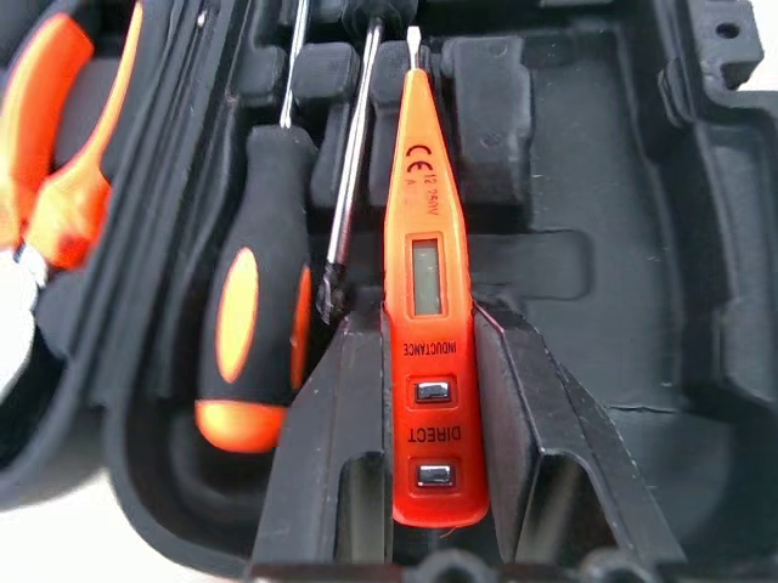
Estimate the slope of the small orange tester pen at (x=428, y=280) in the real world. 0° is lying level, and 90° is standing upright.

1°

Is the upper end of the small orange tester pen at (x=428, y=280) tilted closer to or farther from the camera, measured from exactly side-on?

farther

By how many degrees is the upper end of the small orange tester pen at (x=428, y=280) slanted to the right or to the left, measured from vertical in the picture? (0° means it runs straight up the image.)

3° left

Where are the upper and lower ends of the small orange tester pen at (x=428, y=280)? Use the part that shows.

(x=415, y=26) and (x=440, y=527)

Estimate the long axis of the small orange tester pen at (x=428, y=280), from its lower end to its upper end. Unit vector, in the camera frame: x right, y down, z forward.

[-0.01, -0.93, 0.37]

